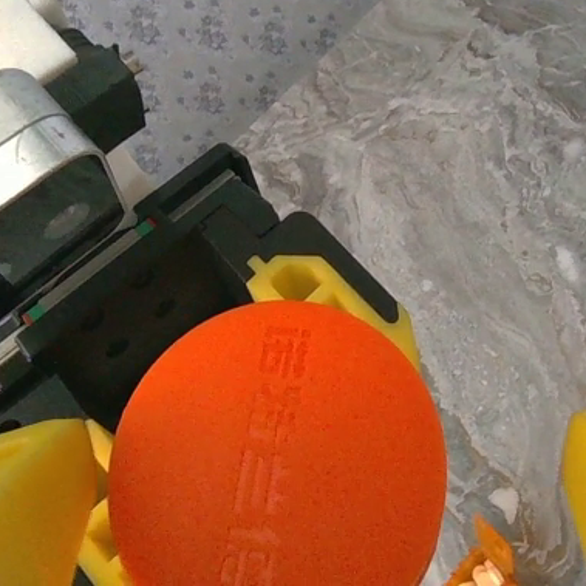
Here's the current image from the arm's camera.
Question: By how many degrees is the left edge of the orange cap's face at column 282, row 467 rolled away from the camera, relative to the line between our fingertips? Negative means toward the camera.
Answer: 1

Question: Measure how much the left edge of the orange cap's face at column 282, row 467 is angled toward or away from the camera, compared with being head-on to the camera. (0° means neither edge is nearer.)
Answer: 5 degrees away

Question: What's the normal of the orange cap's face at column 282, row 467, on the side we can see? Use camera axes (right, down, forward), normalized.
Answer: (-0.08, -0.38, -0.92)

